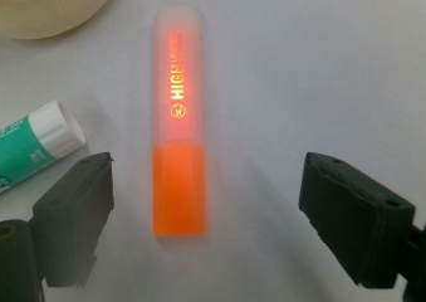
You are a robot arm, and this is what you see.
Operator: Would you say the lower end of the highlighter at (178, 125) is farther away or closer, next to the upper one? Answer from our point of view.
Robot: closer
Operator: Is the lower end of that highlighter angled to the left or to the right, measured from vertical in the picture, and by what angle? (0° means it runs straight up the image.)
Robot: 1 deg right
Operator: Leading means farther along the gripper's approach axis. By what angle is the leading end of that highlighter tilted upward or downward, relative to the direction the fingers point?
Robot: 57 deg up
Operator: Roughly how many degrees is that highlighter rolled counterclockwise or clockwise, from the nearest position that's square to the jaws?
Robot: 1 deg CCW
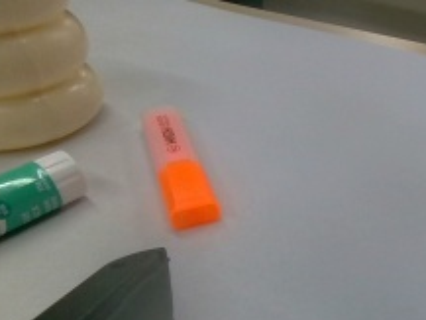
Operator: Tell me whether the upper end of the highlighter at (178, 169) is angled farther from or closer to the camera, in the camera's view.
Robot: farther
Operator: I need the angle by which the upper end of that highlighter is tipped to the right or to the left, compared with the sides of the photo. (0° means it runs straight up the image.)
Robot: 21 deg left
